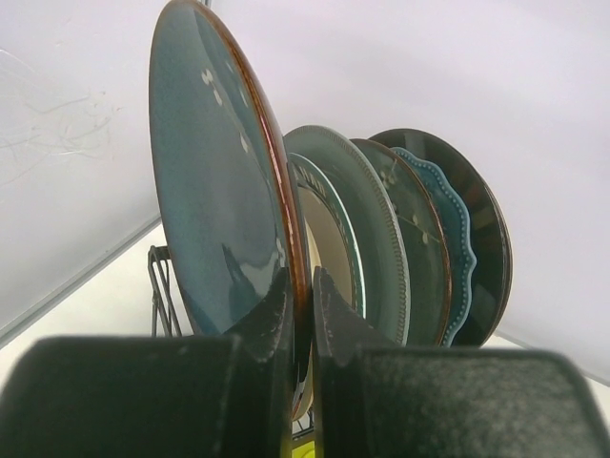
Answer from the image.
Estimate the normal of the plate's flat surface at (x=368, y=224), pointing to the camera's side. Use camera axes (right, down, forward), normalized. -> (-0.84, 0.07, -0.54)
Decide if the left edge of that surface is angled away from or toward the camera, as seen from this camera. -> away
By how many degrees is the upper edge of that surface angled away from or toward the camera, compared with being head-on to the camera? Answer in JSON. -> {"direction": "toward", "degrees": 5}
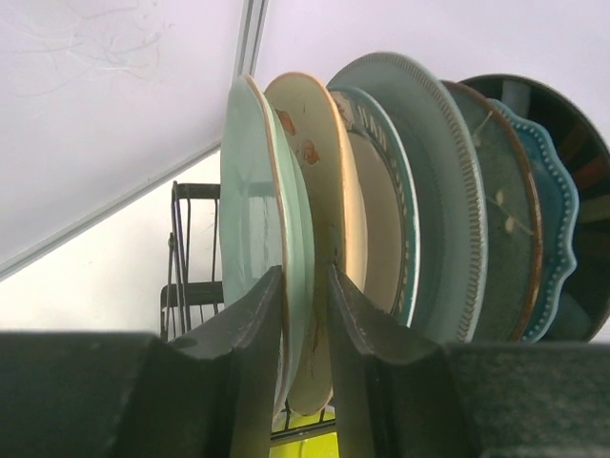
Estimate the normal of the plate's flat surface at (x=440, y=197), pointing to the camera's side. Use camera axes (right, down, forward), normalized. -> (-0.90, 0.00, -0.43)
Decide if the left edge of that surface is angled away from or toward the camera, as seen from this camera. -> away
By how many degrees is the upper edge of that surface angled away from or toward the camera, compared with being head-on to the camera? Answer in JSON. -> {"direction": "away", "degrees": 4}
